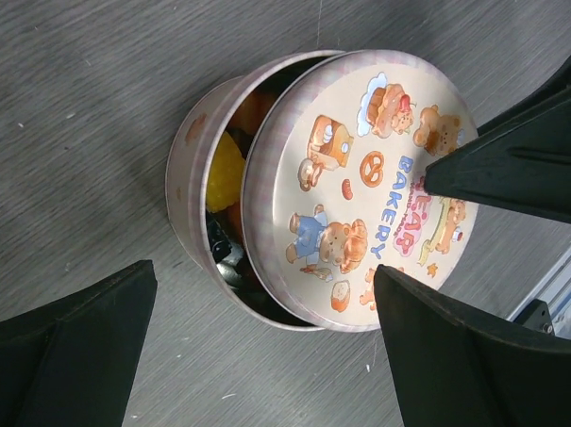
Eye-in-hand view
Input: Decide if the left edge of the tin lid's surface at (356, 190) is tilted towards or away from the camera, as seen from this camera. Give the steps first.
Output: Normal (right, down, forward): [0.48, 0.16, -0.86]
Result: towards the camera
